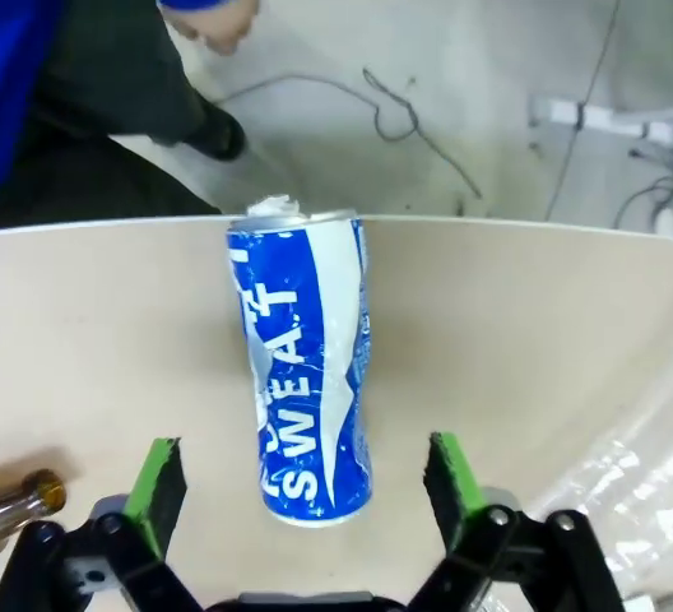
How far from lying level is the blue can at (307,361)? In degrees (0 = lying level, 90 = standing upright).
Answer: 1 degree
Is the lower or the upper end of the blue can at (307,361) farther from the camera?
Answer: lower
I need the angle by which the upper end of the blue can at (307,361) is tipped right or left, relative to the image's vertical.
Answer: 2 degrees left
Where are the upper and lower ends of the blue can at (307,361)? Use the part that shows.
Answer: (302,196) and (312,526)
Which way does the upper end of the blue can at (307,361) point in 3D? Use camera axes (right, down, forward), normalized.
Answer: [-0.01, -0.97, -0.24]
